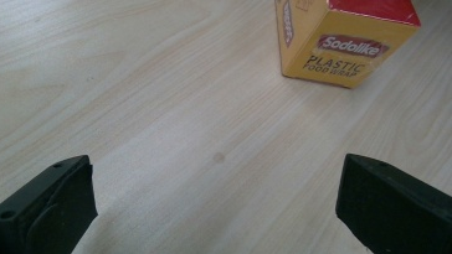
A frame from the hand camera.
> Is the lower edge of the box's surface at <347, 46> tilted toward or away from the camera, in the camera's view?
away
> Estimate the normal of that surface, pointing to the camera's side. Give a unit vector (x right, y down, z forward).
x=-0.03, y=0.85, z=-0.53
